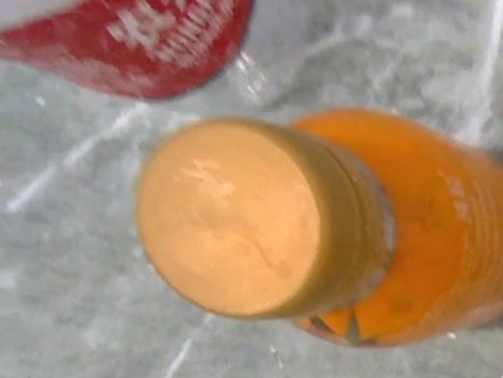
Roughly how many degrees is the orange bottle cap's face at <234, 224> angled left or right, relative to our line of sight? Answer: Left by 33 deg.
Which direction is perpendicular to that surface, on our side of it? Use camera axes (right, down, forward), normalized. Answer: x=-0.53, y=-0.02, z=-0.85
